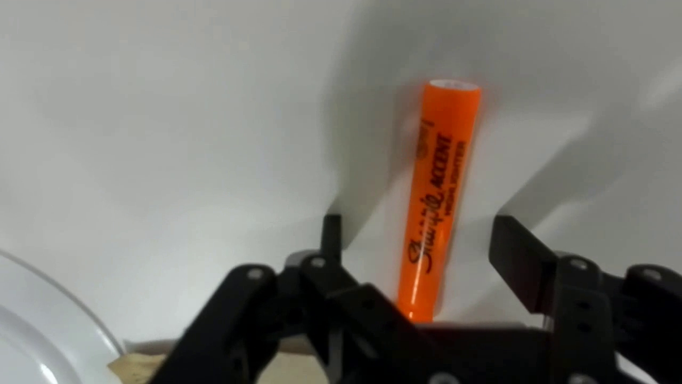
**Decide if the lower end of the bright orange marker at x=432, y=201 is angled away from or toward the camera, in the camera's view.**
Away

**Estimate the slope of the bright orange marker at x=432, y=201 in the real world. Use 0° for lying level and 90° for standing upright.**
0 degrees

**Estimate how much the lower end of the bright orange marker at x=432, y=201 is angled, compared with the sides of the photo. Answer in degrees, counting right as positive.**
-9

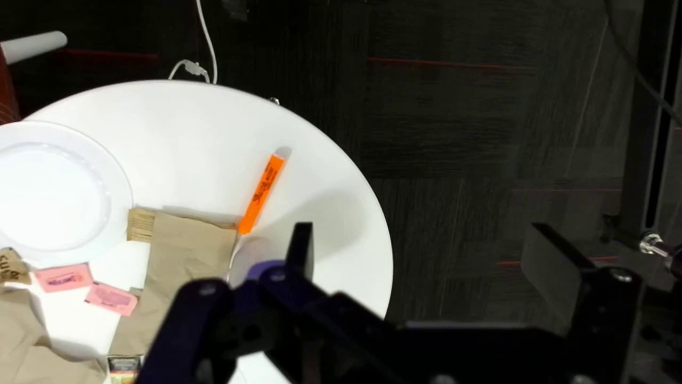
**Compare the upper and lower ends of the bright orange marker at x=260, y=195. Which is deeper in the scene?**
Lower

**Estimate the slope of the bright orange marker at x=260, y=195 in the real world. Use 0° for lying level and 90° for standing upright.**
1 degree

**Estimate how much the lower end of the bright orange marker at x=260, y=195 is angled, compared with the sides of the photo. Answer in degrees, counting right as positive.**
-25

